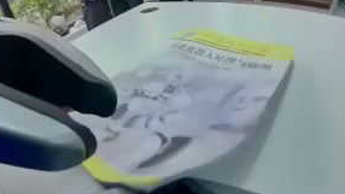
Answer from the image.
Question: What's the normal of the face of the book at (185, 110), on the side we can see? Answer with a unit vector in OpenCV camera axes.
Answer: (-0.13, -0.71, -0.69)

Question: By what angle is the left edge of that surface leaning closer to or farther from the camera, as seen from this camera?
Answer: Farther by 6 degrees

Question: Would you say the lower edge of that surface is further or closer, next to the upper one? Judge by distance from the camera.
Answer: Closer

